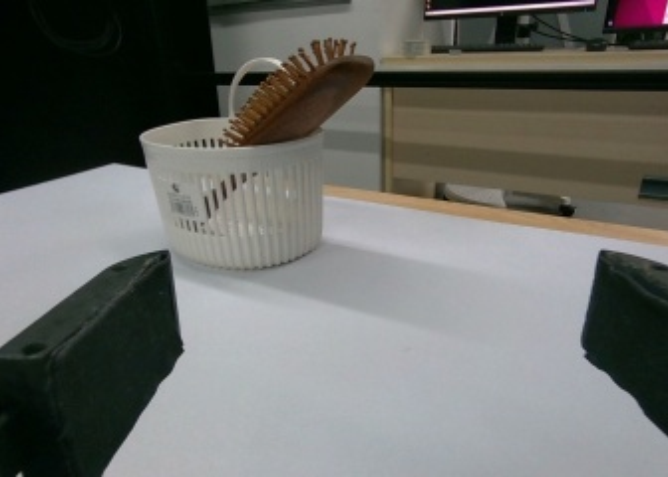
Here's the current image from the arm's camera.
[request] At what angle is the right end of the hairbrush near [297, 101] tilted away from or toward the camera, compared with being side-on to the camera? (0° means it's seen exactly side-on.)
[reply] 16 deg toward the camera
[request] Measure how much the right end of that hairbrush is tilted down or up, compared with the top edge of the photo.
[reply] 29 deg up
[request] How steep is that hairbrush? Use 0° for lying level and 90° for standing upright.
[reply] 25 deg
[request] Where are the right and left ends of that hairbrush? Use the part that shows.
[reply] [371, 61] and [225, 141]
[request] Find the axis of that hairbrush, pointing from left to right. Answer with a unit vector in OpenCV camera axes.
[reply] (0.87, -0.37, -0.32)
